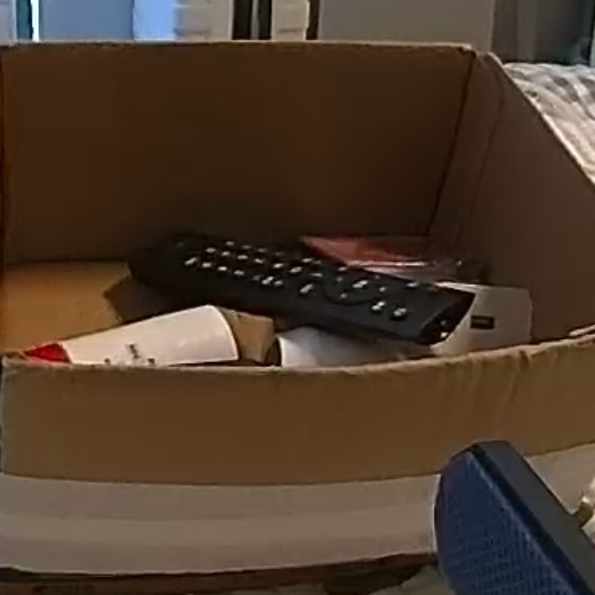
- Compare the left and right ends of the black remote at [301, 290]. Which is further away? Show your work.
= Ends: right [469, 322]; left [132, 256]
Axis, left to right (right, down, forward): (0.79, 0.16, -0.59)
Result: the left end
